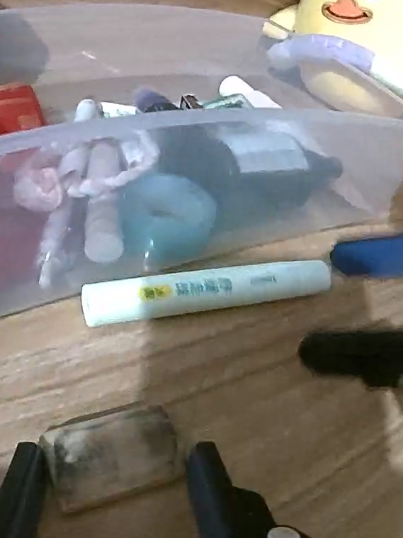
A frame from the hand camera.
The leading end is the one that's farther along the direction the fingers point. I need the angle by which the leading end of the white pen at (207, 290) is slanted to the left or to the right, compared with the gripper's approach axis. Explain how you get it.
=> Ends: right (331, 274); left (82, 308)
Axis, left to right (right, down, forward): x=0.90, y=-0.11, z=0.43
Fingers: x=-0.20, y=-0.09, z=0.98
Result: right by 75°
